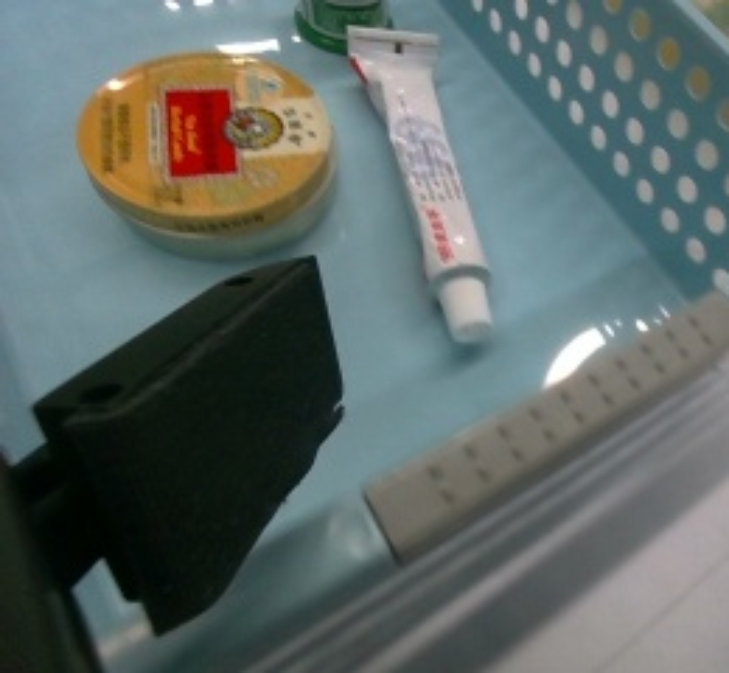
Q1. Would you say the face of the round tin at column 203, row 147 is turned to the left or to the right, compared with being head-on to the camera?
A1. Left.

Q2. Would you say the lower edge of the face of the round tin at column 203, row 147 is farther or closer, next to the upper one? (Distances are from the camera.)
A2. Closer.

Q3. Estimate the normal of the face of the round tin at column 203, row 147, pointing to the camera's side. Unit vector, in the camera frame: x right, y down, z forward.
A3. [-0.07, -0.46, -0.88]

